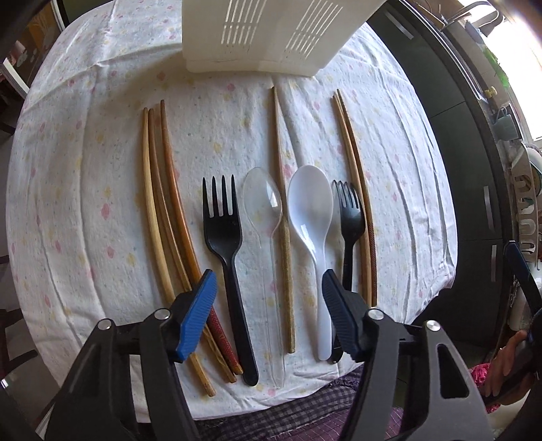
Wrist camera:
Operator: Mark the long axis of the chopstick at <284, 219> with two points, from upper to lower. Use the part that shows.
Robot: <273, 86> and <290, 353>
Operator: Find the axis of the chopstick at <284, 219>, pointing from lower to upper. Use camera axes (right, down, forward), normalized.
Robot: (-0.06, -1.00, 0.06)
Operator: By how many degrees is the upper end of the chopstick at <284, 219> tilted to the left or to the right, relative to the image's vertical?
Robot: 4° left
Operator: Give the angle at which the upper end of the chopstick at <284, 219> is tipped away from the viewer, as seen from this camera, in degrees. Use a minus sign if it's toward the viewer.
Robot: 5
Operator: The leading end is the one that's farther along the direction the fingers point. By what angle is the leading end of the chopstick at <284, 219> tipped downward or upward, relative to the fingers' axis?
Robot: 72° up
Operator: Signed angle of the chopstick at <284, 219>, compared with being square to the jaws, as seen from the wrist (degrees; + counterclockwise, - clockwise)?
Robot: 4
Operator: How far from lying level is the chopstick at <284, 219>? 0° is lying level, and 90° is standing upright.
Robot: 1°
